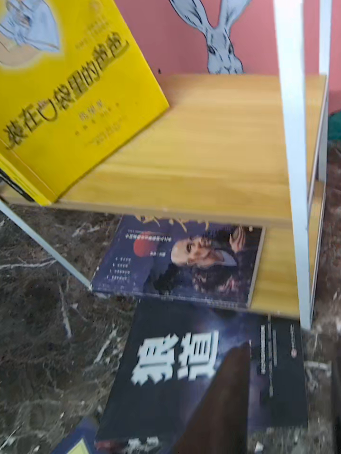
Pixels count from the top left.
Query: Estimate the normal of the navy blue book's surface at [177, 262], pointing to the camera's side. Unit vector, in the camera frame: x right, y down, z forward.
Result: x=-0.37, y=-0.55, z=-0.75
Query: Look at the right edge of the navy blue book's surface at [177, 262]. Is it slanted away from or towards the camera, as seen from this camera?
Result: Towards
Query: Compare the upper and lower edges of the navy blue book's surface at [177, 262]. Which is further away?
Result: Upper
